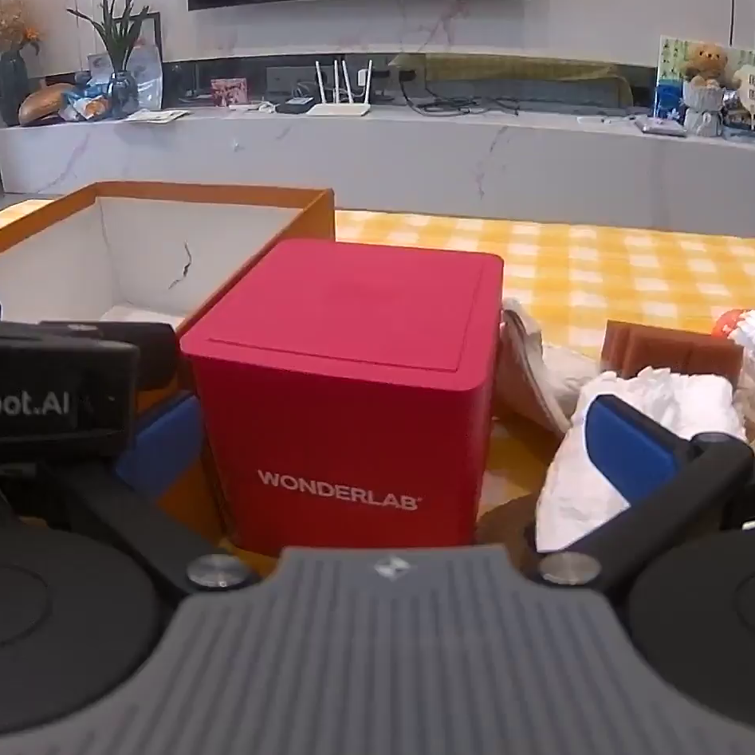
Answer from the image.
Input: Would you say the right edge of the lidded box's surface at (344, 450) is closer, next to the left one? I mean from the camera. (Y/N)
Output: Y
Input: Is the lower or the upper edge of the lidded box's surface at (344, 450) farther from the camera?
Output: lower
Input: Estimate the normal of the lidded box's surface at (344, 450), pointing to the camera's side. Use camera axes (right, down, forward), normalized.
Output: [-0.22, 0.58, -0.78]
